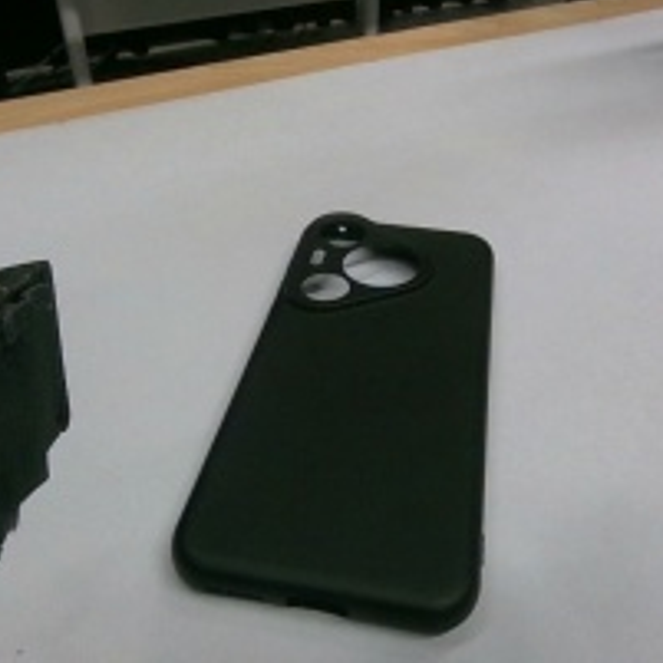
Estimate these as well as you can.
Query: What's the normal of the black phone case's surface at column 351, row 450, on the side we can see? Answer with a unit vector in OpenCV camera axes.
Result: [-0.01, -0.75, -0.66]
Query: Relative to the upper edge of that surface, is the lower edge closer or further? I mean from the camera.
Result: closer
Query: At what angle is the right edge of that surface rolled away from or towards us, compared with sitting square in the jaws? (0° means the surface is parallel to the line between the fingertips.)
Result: 0 degrees
